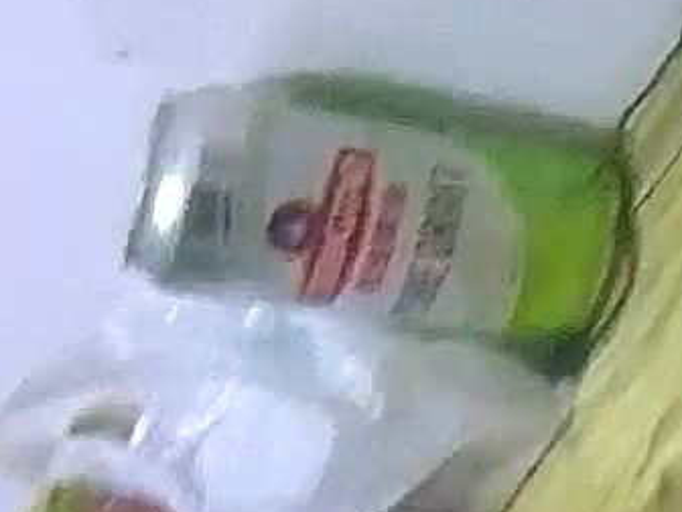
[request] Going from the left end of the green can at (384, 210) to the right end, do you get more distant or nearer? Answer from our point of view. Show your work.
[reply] Ends: right (627, 268); left (143, 159)
Axis, left to right (right, down, forward): (0.96, 0.23, 0.17)
Result: more distant
